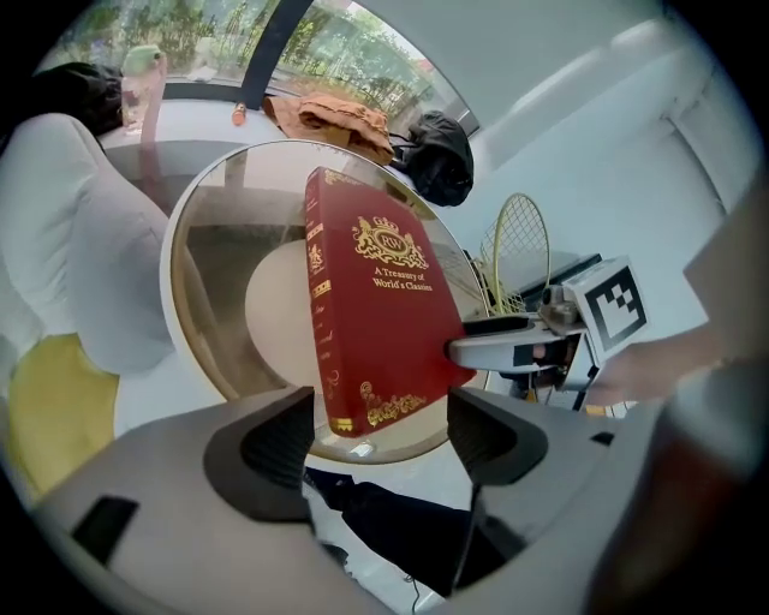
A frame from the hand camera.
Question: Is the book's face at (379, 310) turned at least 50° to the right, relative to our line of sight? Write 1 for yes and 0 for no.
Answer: 0

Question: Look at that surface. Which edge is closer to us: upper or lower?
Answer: Lower

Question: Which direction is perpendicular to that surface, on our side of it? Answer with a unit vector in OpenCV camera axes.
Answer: [0.56, -0.38, -0.74]

